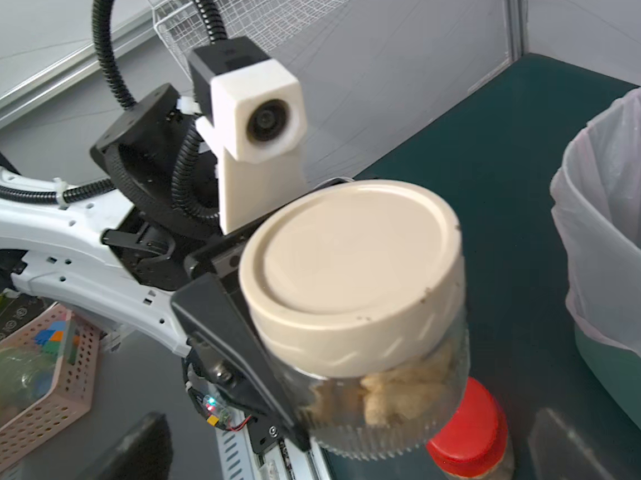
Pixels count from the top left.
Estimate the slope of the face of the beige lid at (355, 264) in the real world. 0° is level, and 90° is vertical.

7 degrees

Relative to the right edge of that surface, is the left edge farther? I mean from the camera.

yes

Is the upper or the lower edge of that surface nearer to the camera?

lower

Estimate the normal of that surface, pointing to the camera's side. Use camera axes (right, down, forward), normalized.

x=-0.27, y=-0.69, z=-0.67

